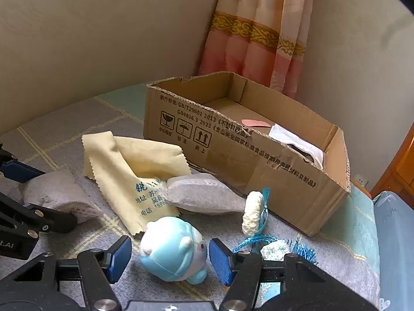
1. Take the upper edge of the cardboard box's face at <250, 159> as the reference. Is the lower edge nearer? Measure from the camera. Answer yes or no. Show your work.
Normal (right, down, forward): x=-0.48, y=0.40, z=-0.78
Result: No
